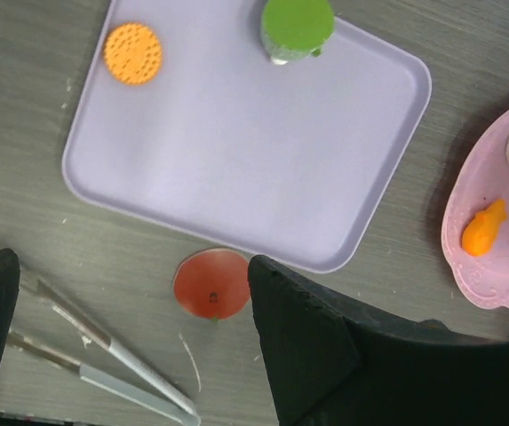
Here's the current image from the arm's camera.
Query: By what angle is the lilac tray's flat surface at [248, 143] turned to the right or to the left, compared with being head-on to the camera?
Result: 24 degrees right
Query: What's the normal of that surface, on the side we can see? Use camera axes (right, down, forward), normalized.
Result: x=0.41, y=0.26, z=-0.87
